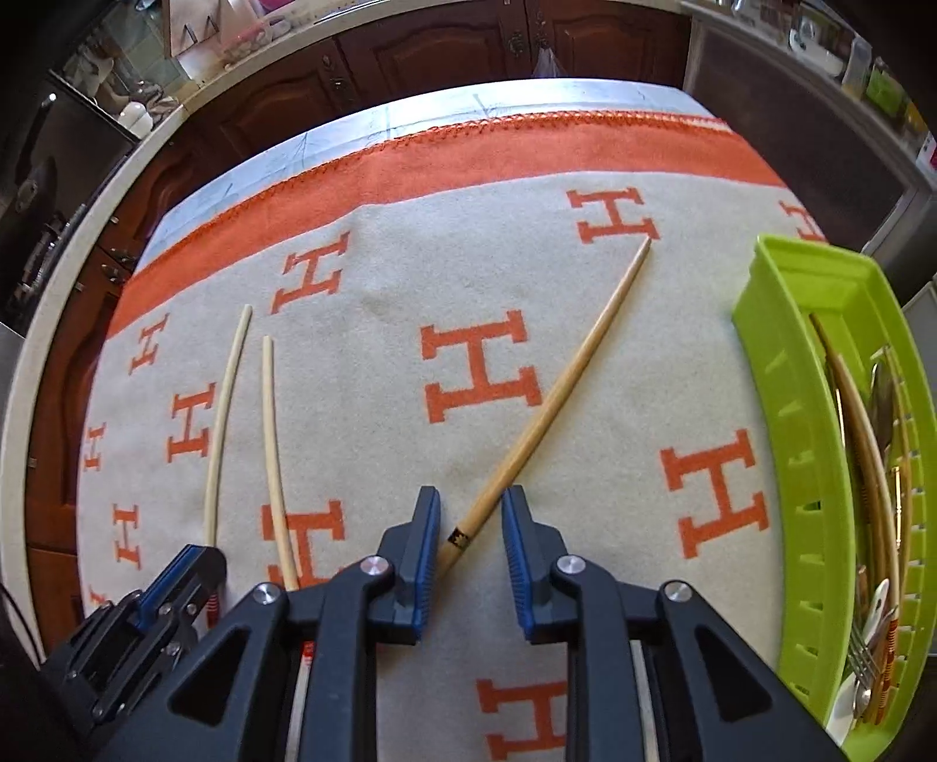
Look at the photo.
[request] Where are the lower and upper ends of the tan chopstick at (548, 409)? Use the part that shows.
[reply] (433, 574) and (650, 238)
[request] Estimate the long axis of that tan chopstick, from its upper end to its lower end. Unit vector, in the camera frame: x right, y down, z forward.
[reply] [-0.58, 0.78, -0.24]
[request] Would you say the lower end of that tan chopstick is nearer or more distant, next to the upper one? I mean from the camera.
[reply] Nearer.
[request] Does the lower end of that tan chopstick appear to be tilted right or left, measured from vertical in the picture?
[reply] Left.
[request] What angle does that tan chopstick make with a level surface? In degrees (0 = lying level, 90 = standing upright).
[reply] 1°.
